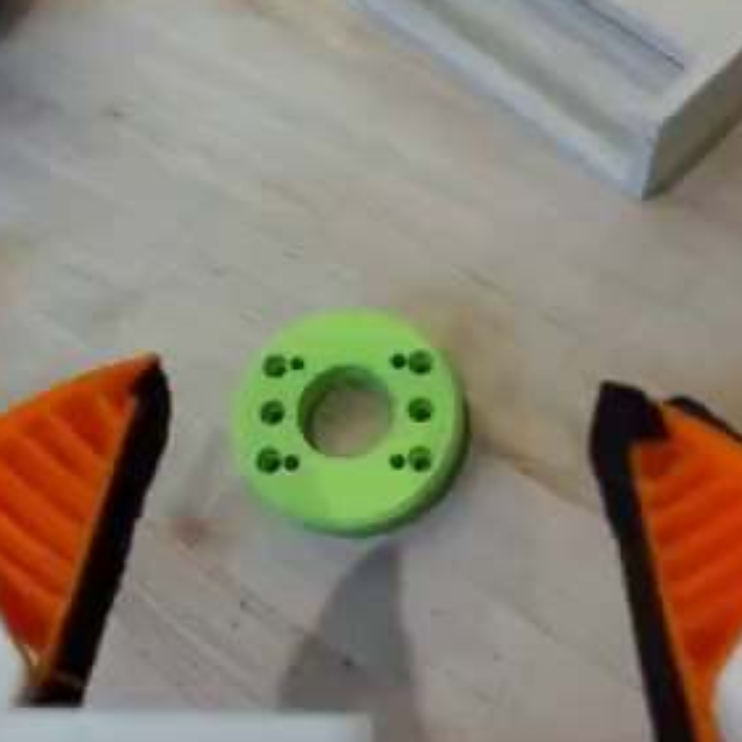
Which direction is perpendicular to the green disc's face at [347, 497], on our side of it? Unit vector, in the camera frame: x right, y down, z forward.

x=-0.14, y=-0.36, z=-0.92

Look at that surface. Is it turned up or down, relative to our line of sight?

up

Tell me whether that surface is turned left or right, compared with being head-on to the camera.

left

